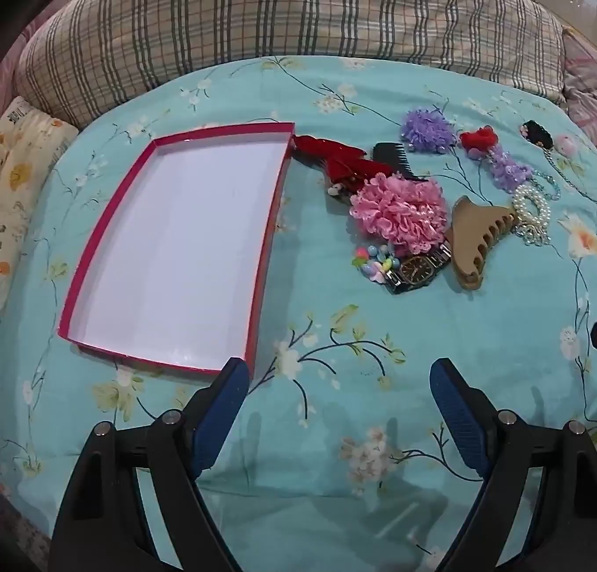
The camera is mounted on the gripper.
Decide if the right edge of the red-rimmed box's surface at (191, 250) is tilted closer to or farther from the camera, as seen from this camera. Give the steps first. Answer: Normal (right, down, forward): (-0.07, -0.45, -0.89)
Result: Closer.
